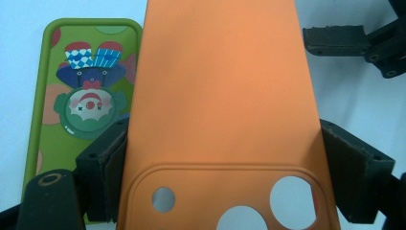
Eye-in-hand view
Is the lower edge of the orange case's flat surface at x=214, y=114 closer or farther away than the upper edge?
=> Closer
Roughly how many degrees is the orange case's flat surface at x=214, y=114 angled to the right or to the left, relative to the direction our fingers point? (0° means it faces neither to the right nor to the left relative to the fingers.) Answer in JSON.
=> {"direction": "right", "degrees": 1}
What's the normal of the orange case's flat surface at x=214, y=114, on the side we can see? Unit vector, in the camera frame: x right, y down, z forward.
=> (0.01, -0.34, -0.94)
